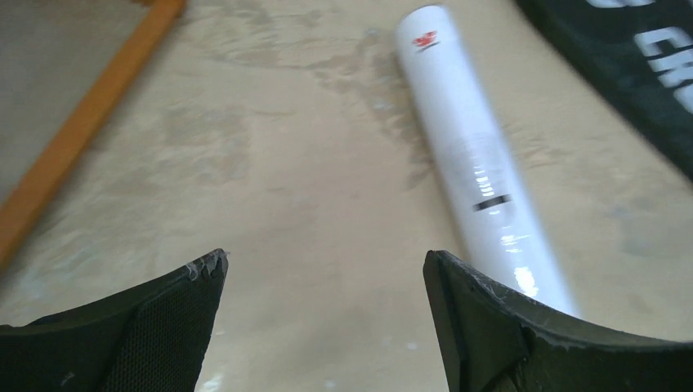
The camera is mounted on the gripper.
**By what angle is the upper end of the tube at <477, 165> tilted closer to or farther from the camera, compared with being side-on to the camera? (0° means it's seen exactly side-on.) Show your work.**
Ends: upper <414, 10>; lower <540, 325>
Axis, lower to upper (right, down, forward): x=-0.24, y=-0.91, z=0.33
Result: 21 degrees farther

